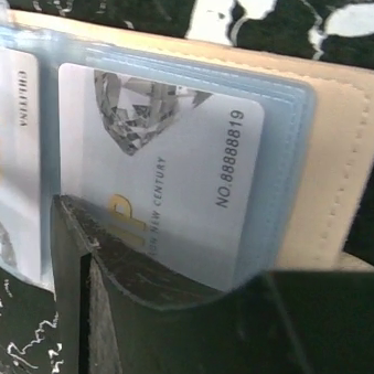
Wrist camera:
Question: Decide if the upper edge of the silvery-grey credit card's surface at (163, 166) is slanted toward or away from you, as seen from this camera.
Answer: Toward

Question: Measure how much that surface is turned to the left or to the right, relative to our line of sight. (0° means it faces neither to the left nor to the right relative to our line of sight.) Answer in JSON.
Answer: {"direction": "left", "degrees": 28}

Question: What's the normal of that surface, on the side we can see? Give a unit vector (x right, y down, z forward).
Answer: [-0.41, 0.38, -0.83]

